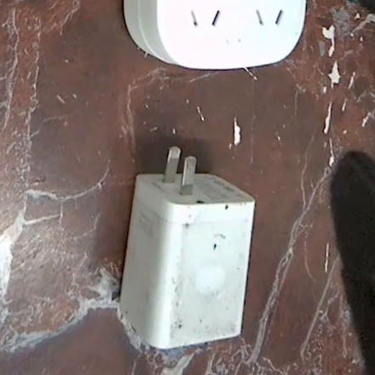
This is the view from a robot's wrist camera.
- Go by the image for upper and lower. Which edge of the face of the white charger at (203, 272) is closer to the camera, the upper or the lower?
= upper
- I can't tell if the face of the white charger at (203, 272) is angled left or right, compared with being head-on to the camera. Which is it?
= right
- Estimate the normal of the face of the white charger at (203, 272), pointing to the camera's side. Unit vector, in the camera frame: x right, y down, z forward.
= (0.63, 0.34, -0.69)
